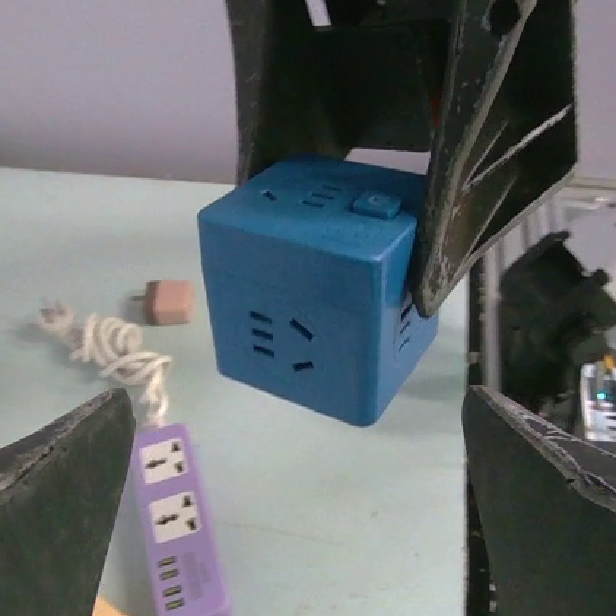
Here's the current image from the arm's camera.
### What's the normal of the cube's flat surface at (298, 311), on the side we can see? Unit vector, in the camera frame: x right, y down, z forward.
[-0.48, 0.44, -0.76]

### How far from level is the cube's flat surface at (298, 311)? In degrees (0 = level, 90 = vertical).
73°

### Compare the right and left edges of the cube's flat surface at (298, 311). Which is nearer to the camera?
right

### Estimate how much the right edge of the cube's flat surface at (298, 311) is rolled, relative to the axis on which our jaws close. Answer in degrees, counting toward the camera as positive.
29

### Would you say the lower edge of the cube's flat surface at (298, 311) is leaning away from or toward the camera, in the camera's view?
away

